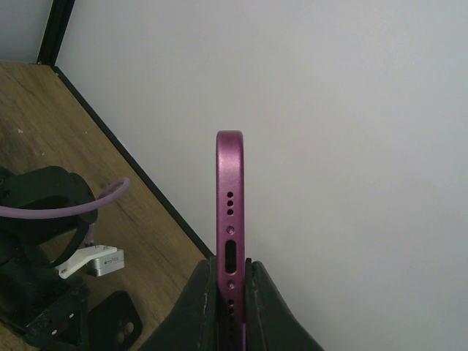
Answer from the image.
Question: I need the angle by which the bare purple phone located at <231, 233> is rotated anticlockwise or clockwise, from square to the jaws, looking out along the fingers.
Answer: 1° anticlockwise

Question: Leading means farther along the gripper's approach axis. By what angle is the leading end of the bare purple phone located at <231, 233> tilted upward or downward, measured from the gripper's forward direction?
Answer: 62° upward

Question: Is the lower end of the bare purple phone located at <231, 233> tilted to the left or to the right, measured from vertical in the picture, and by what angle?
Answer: 1° to the right

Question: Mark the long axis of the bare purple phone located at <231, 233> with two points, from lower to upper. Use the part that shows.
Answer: <232, 350> and <229, 131>

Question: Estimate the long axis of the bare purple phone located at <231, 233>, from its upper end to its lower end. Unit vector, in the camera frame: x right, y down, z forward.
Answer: [0.01, 1.00, -0.06]

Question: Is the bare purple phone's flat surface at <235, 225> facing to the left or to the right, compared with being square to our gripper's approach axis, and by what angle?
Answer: 0°

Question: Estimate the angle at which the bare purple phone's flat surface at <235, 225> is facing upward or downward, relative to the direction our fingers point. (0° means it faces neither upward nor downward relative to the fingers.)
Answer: 29° upward

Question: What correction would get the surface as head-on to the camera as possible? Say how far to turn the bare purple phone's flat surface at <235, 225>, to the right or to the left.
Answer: 0°

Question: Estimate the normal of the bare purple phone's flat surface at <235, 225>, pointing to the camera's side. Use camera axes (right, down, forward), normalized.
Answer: [0.00, -0.07, -1.00]

